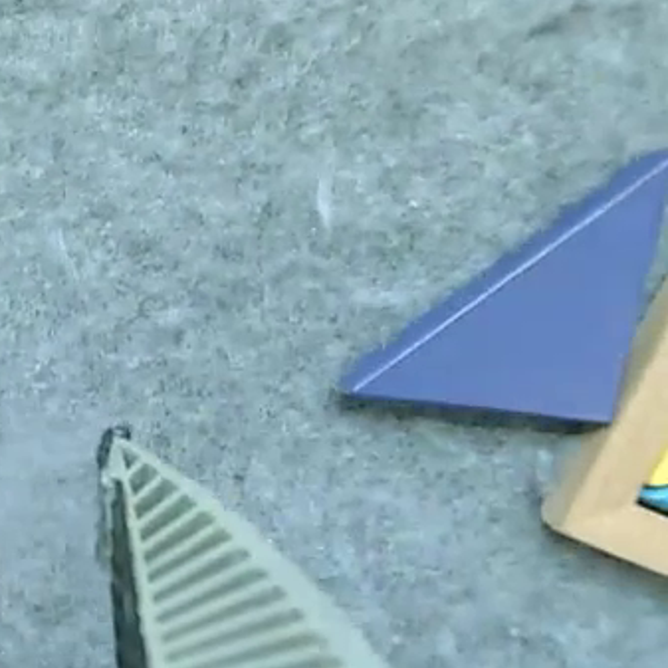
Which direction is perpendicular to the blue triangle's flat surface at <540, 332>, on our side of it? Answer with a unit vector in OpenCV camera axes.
x=0.20, y=0.14, z=-0.97

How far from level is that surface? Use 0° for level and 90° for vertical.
4°

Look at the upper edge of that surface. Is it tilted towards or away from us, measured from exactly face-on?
towards

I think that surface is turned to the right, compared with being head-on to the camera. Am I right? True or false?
true

